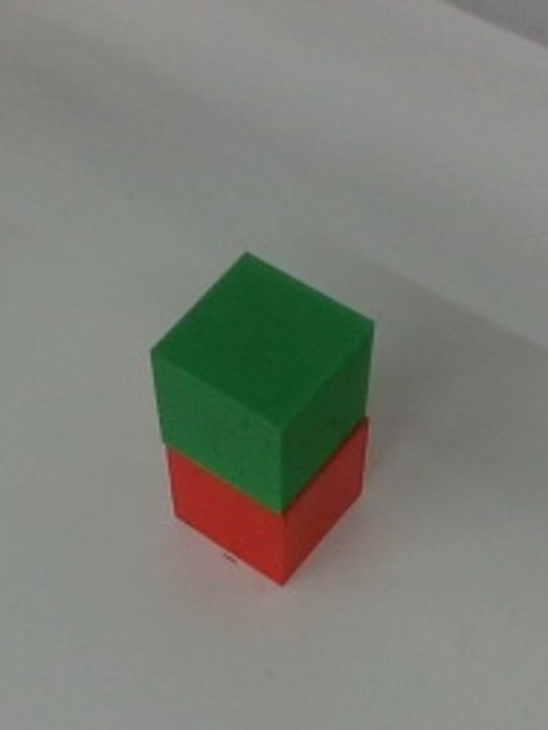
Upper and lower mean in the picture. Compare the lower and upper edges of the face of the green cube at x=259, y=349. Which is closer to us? The lower edge
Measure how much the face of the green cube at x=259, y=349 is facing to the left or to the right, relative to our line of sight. 0 deg
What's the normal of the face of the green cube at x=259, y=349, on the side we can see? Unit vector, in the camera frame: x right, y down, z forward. (0.01, -0.47, -0.88)
